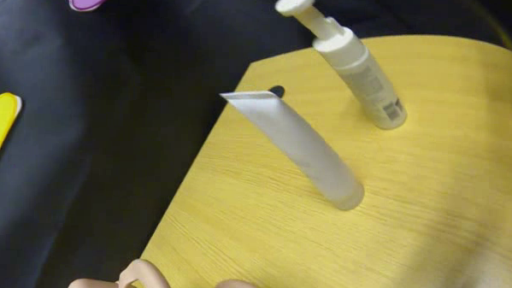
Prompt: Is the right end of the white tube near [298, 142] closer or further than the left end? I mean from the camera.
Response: Further.

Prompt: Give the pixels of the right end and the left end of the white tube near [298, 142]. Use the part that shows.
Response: [355, 206] and [232, 84]

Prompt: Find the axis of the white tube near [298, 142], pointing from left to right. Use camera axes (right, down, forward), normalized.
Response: (0.63, 0.57, 0.54)

